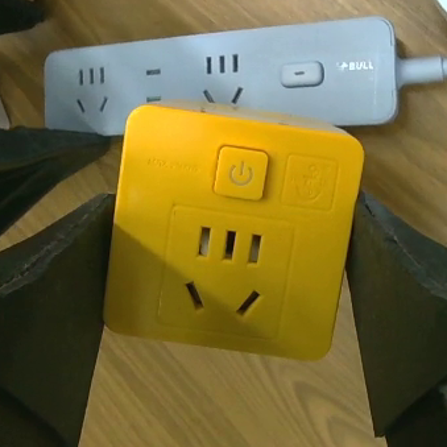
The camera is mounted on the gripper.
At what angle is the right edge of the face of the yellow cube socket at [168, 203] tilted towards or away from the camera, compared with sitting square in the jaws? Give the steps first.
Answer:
Normal (right, down, forward): (-0.04, 0.20, -0.98)
Line between the fingertips: (1.00, -0.01, -0.06)
Result: Away by 1 degree.
